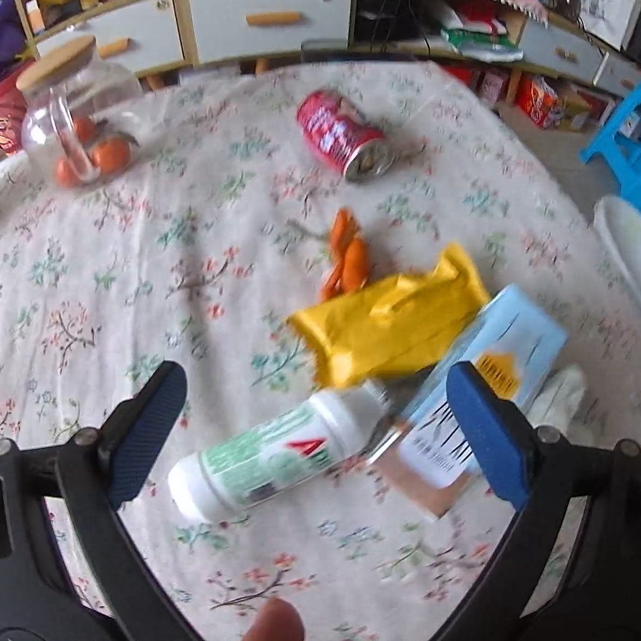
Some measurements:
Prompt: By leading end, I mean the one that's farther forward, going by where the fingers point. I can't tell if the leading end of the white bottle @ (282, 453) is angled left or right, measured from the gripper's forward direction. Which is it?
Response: Right.

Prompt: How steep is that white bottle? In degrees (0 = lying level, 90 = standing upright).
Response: 4°.

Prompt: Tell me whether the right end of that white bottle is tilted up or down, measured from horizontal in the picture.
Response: Up.

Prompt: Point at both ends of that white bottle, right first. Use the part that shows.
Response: (385, 394) and (174, 500)

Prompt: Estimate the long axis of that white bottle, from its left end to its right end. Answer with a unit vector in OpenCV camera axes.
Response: x=0.86, y=-0.43, z=0.29

